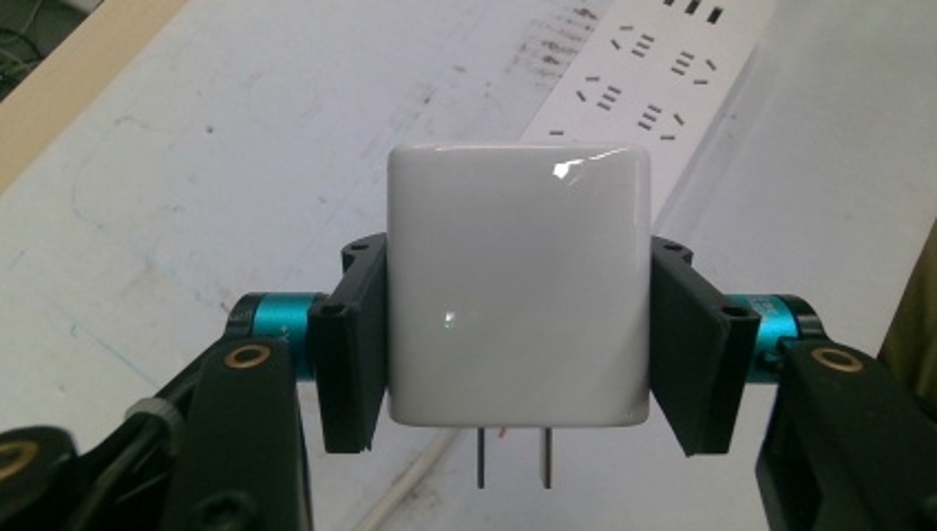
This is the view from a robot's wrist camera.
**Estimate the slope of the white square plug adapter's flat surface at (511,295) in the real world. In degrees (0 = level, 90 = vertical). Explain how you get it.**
Normal (right, down, forward): (-0.03, 0.04, -1.00)
Up: (-0.08, -0.30, -0.95)
Result: 20°

